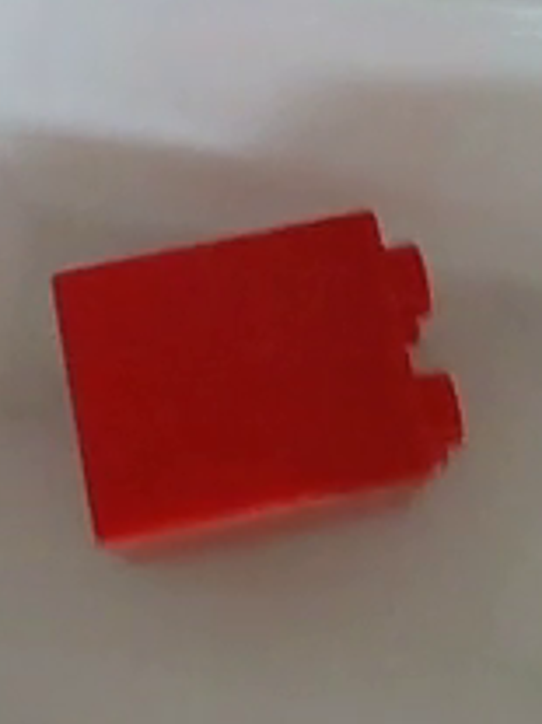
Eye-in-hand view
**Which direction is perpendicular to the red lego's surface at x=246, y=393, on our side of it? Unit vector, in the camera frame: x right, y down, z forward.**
x=-0.02, y=-0.18, z=-0.98

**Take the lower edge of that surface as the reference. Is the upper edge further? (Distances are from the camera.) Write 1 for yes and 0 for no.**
1

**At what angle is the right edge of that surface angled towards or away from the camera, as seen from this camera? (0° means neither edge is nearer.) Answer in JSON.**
{"direction": "towards", "degrees": 2}

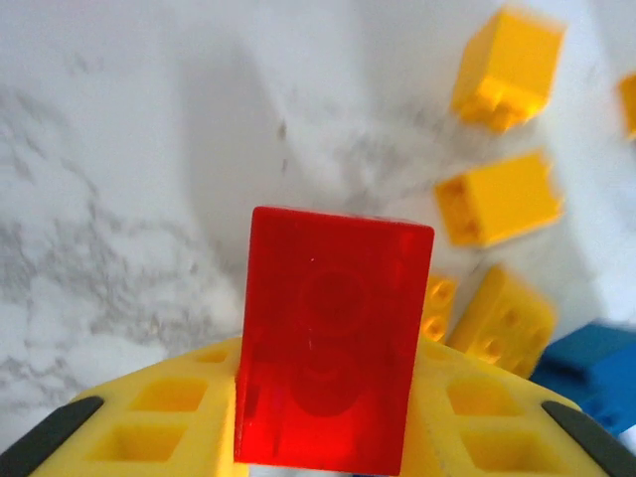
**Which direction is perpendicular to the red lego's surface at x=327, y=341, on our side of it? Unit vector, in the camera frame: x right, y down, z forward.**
x=0.02, y=0.09, z=-1.00

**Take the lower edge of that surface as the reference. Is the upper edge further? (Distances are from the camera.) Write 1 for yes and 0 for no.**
0

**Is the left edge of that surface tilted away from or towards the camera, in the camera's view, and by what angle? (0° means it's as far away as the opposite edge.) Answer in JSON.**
{"direction": "towards", "degrees": 3}

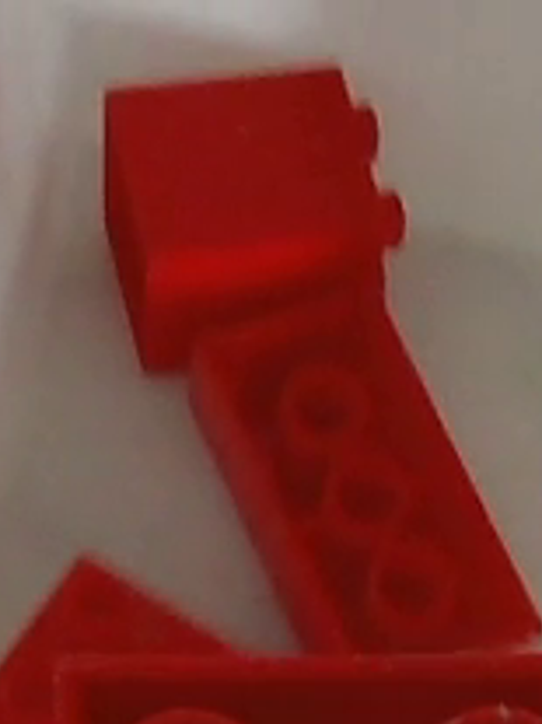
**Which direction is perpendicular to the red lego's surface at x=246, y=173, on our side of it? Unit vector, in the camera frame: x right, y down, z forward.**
x=0.12, y=-0.49, z=-0.86

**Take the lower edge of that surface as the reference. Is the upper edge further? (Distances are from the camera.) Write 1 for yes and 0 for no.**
1

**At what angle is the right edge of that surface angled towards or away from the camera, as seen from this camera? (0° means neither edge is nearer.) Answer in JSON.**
{"direction": "away", "degrees": 8}

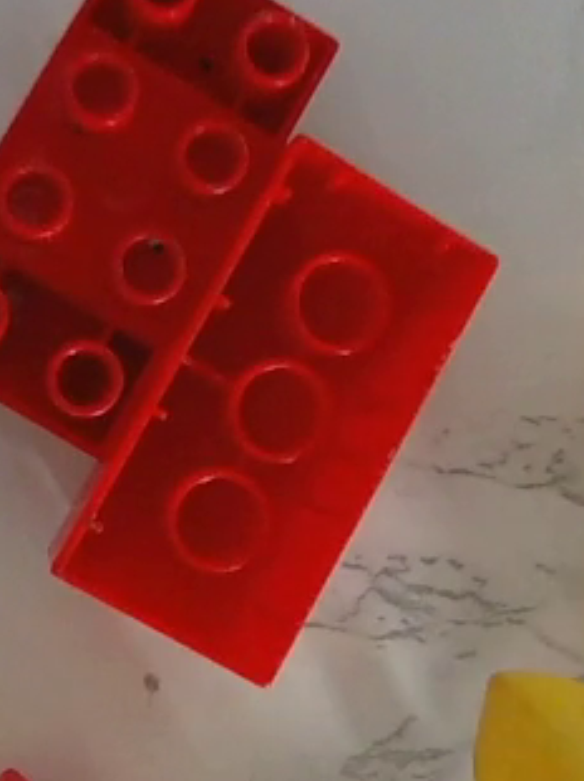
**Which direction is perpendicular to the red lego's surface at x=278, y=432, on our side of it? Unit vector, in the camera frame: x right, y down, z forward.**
x=0.21, y=-0.06, z=-0.98

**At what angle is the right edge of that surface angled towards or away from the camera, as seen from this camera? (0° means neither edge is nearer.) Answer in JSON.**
{"direction": "away", "degrees": 11}

